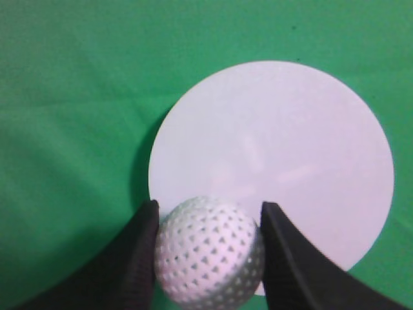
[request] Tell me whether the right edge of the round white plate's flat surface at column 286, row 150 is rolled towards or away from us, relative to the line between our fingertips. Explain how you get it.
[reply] Normal (right, down, forward): [-0.18, 0.18, -0.97]
Line between the fingertips: [1.00, 0.01, 0.00]
Result: Towards
